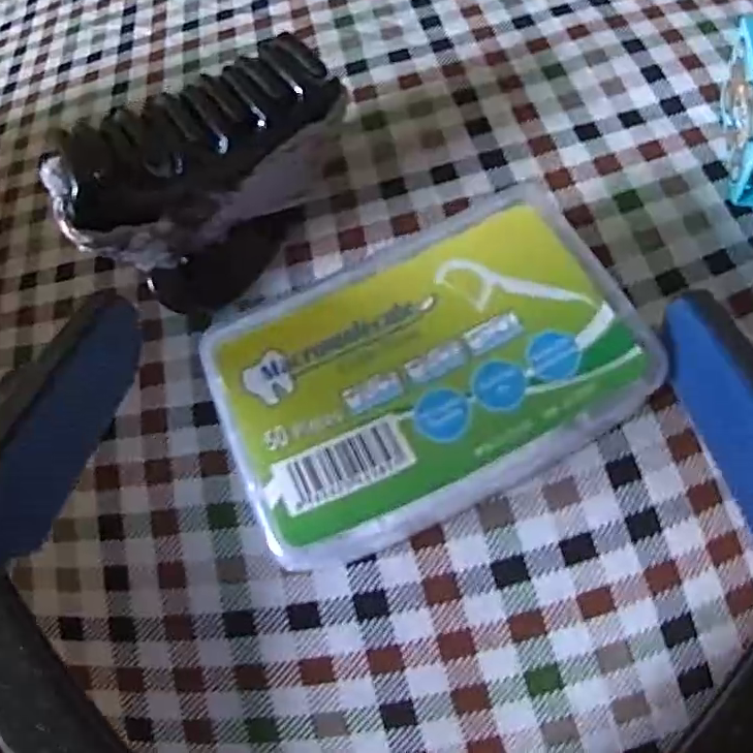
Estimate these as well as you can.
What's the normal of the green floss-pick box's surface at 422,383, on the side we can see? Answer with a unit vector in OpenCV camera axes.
x=-0.18, y=-0.29, z=-0.94
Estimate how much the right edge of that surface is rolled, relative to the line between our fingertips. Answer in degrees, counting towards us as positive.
10
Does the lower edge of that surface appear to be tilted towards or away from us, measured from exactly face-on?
Towards
